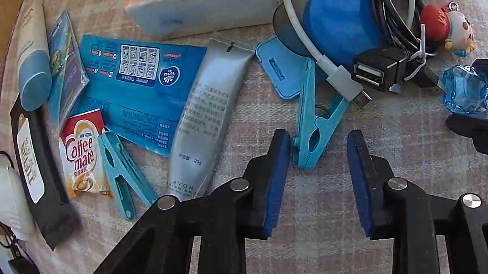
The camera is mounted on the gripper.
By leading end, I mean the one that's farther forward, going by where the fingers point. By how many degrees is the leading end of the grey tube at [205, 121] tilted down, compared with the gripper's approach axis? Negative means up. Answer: -58
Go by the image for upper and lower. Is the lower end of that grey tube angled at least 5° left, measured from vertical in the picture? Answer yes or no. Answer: yes
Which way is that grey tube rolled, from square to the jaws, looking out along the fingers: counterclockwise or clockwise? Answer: clockwise
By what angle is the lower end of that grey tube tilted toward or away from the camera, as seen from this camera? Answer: 5° away
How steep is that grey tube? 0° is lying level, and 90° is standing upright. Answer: 1°
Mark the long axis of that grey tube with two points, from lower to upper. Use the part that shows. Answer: [182, 200] and [235, 42]
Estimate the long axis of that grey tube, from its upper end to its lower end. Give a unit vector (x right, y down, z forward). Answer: (-0.32, 0.94, 0.08)
